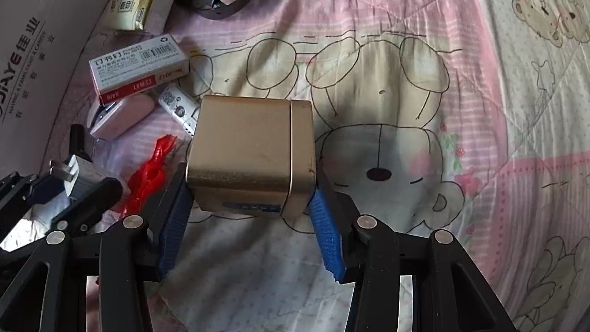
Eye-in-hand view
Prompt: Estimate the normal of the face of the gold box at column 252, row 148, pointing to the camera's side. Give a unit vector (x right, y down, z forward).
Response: x=0.12, y=-0.45, z=-0.89

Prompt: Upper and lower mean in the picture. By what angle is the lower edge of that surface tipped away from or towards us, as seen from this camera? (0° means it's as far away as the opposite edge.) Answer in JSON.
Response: {"direction": "towards", "degrees": 30}

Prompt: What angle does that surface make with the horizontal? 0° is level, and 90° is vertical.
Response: 24°

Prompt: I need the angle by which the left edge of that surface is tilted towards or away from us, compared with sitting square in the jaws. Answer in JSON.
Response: {"direction": "away", "degrees": 2}

